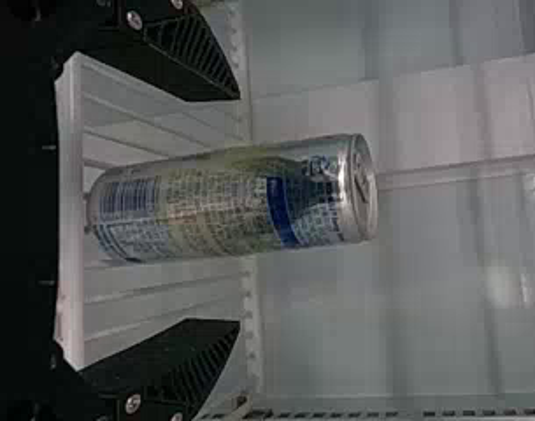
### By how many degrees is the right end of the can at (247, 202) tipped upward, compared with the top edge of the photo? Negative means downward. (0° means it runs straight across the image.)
8

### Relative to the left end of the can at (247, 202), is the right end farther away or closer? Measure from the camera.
Closer

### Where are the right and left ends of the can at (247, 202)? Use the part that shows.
(375, 185) and (88, 225)

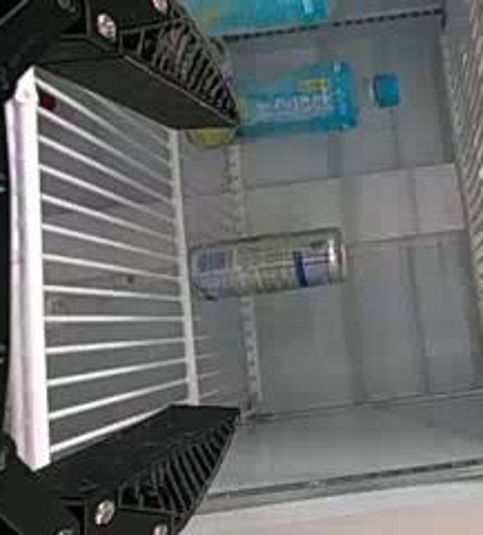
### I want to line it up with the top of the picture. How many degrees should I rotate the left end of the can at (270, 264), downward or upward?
Turn it up by 8°

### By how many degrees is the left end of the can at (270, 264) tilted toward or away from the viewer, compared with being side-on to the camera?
Away by 15°

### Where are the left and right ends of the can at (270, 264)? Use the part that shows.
(191, 275) and (344, 254)

